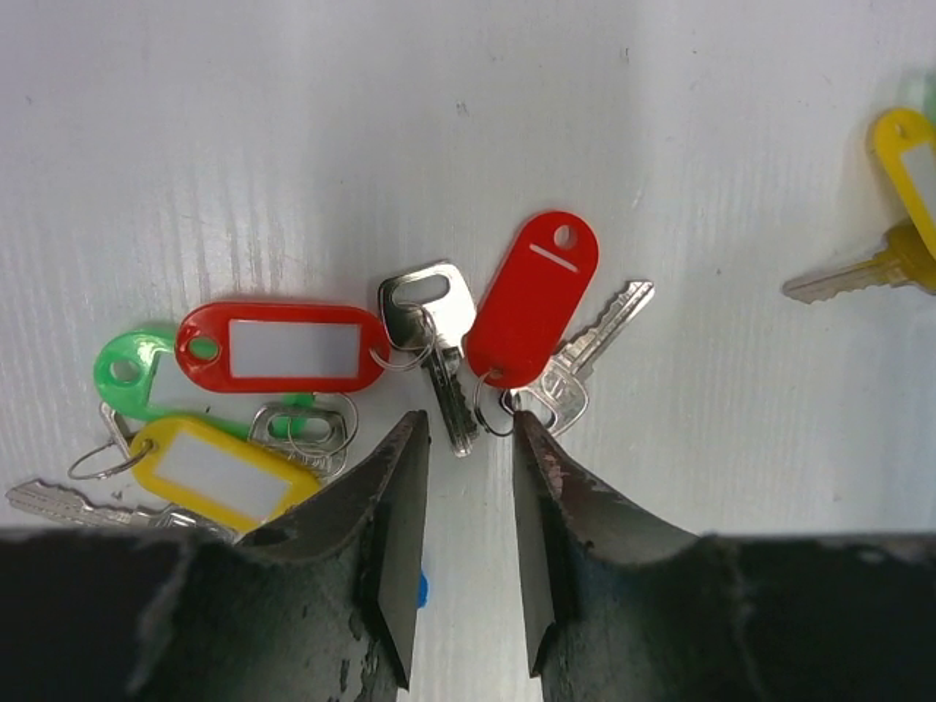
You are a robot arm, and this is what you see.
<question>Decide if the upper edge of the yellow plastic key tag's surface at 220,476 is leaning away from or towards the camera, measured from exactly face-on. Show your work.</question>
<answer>Normal (right, down, forward): x=0.18, y=0.28, z=-0.94
Result: towards</answer>
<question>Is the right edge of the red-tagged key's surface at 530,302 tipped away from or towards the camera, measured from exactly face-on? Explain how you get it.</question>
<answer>Normal (right, down, forward): x=0.12, y=0.18, z=-0.98
Result: away</answer>
